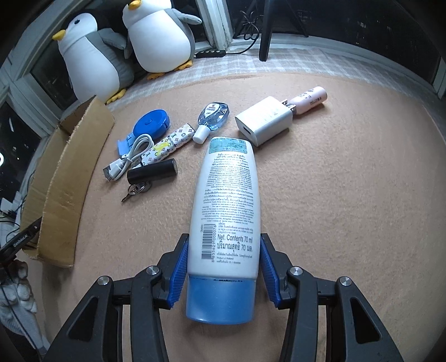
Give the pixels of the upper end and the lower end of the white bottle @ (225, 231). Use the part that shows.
(231, 137) and (219, 324)
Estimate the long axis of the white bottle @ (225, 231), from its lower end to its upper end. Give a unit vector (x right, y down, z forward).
x=0.07, y=-0.86, z=0.51
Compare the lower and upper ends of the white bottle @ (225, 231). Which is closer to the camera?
lower
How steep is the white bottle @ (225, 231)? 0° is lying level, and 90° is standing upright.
4°
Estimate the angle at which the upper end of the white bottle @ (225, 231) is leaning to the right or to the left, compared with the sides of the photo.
right by 4°
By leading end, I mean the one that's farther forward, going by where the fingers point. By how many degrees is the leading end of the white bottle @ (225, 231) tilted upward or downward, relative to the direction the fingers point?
up by 49°
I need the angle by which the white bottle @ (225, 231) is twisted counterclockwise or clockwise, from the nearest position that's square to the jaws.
CW by 5°
